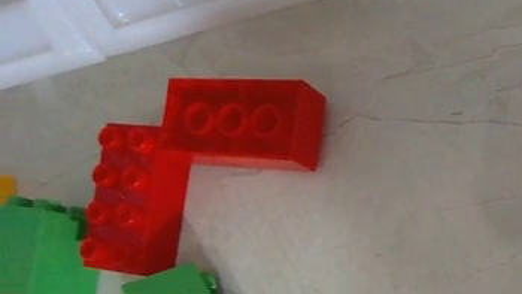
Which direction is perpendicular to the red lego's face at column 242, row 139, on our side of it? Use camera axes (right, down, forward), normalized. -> [-0.58, -0.25, -0.77]
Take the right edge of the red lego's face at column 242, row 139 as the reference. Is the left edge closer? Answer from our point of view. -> No.
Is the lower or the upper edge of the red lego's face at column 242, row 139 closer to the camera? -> Lower.
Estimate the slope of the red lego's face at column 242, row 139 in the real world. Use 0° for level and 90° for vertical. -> 1°.
